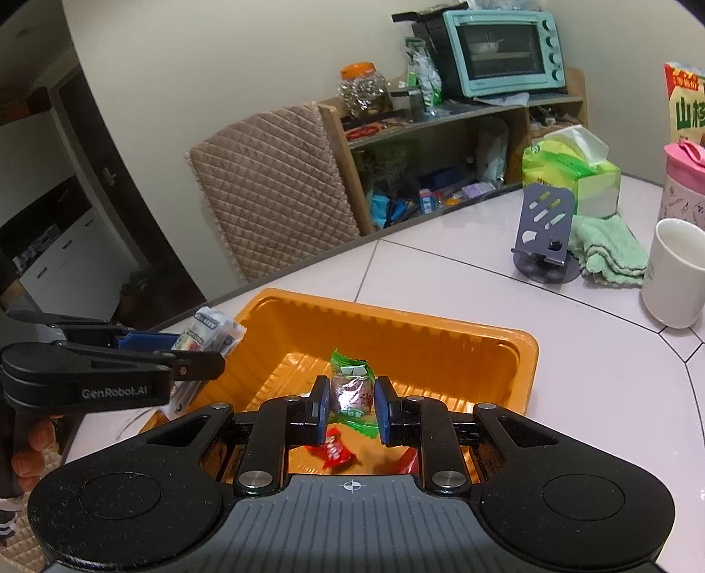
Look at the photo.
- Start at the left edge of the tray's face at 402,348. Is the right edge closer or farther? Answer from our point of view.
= Closer
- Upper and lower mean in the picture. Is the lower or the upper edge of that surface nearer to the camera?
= The upper edge
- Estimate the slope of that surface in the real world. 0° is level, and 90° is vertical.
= 76 deg
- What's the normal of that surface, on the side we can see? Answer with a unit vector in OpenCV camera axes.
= [-0.55, 0.45, -0.71]
